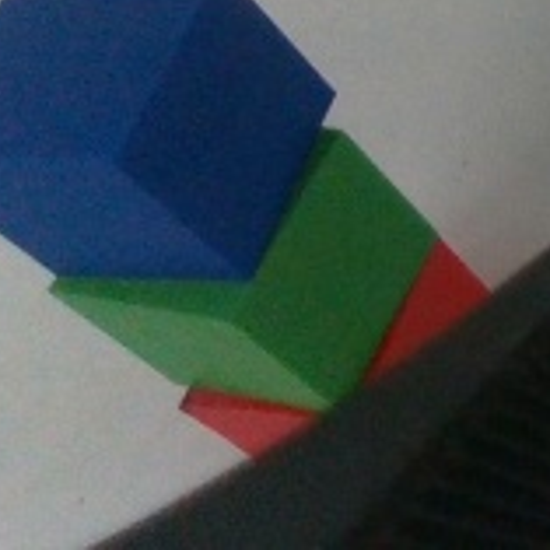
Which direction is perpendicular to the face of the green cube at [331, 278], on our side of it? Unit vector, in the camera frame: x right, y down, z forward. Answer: [0.69, 0.18, -0.70]
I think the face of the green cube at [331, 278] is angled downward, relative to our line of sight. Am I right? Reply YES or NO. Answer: YES
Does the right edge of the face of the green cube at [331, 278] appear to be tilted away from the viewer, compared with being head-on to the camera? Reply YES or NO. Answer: YES
